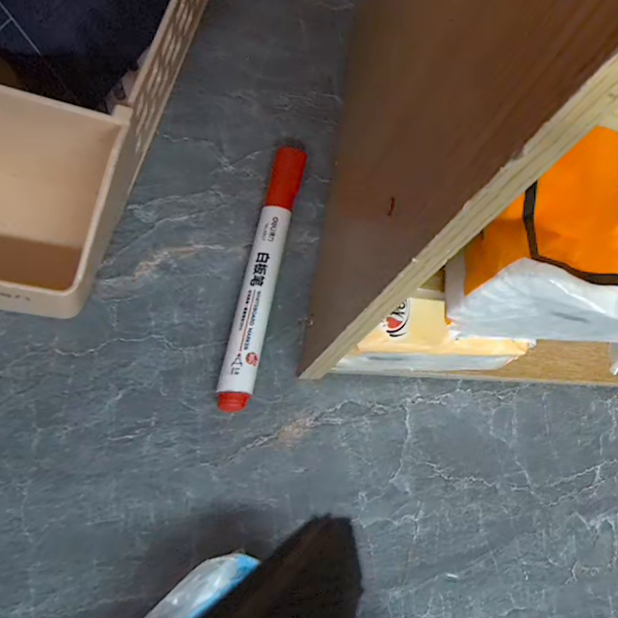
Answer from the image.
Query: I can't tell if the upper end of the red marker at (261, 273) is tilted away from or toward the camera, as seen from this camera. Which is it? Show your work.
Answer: Ends: upper (293, 144); lower (228, 413)
Axis, lower to upper (right, down, forward): (0.15, -0.95, 0.27)
Result: Away.
